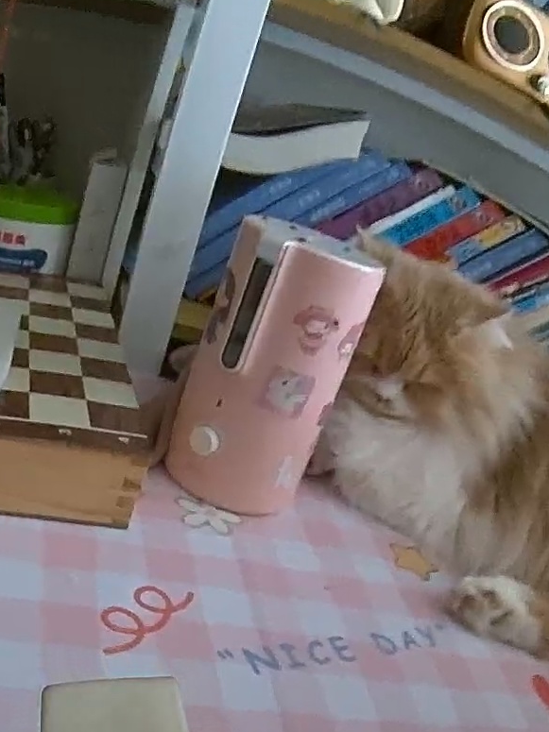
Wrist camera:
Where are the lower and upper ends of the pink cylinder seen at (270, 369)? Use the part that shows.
(216, 505) and (323, 234)
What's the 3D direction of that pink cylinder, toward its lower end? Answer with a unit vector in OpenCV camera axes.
x=-0.35, y=0.88, z=0.31
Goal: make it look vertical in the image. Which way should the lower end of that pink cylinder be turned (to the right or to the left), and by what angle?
turn it 21° right
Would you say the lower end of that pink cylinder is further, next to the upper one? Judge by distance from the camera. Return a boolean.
true
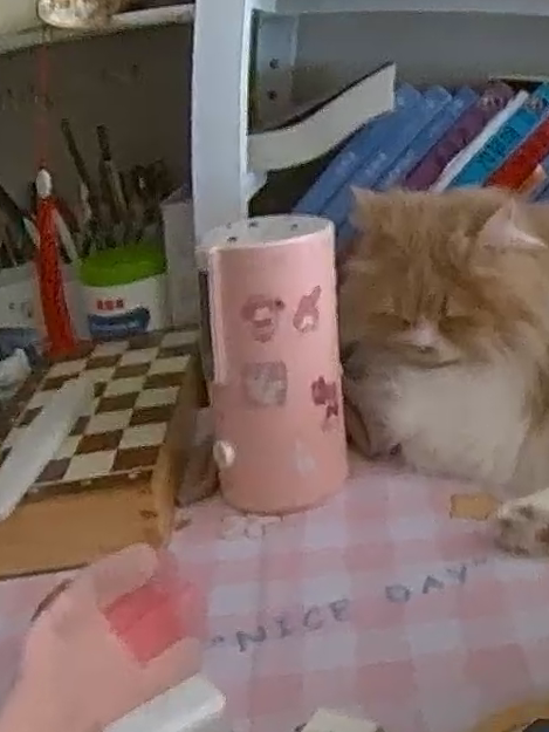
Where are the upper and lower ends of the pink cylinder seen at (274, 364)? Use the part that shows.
(268, 216) and (290, 512)
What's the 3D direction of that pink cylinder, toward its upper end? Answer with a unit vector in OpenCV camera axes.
x=-0.10, y=-0.94, z=-0.33
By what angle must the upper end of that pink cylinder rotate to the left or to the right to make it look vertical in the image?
turn it 4° right
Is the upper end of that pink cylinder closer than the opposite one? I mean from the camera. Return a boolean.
true
